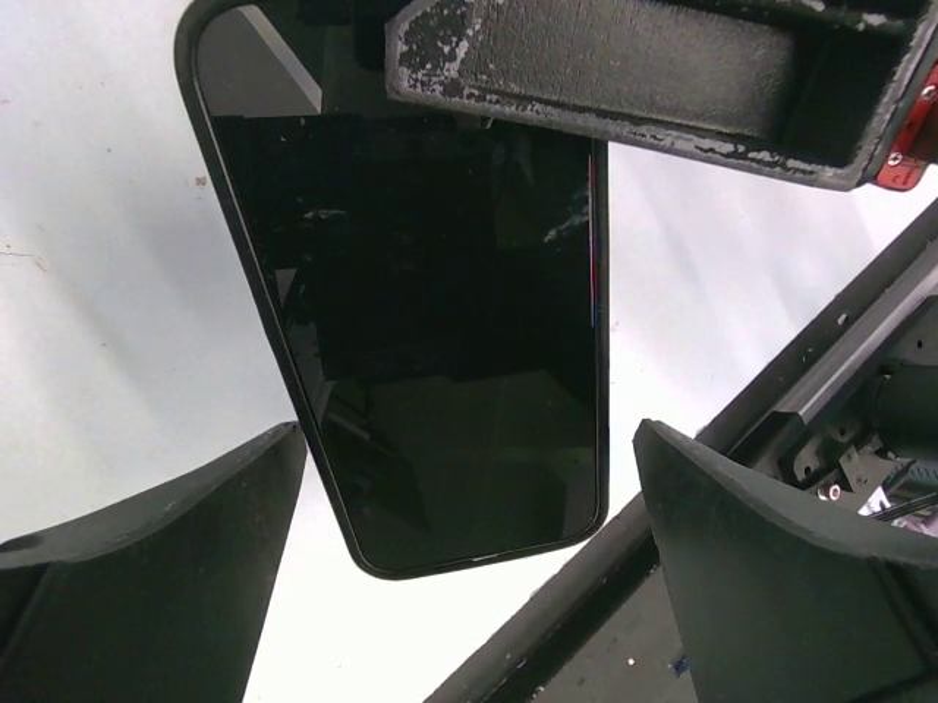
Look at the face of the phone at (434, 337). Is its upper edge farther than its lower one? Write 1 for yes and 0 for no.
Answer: 0
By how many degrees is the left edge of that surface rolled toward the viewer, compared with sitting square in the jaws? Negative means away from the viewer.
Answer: 8
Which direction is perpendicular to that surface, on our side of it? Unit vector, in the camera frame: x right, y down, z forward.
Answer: (0.13, 0.47, -0.88)
